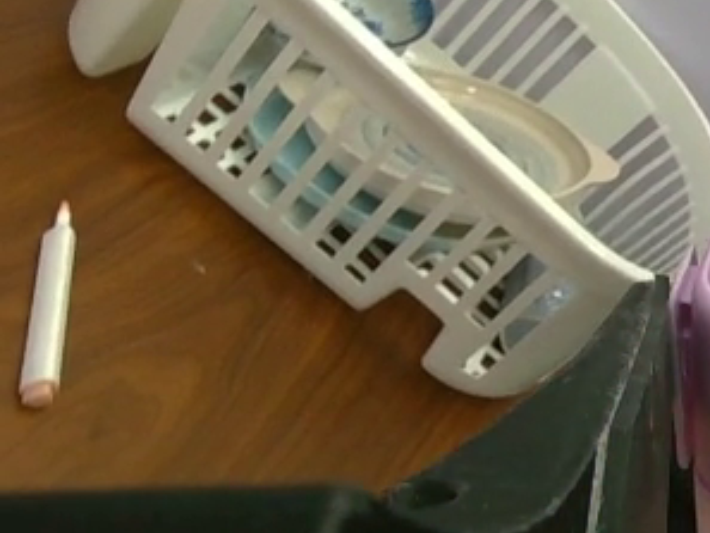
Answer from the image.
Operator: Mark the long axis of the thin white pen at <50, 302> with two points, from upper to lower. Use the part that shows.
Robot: <63, 201> and <37, 407>
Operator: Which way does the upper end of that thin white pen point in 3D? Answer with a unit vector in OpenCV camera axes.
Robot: (-0.11, -0.77, 0.62)
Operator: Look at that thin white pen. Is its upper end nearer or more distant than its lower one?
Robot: More distant.
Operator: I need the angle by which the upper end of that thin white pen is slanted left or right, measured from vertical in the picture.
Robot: Right by 7°.
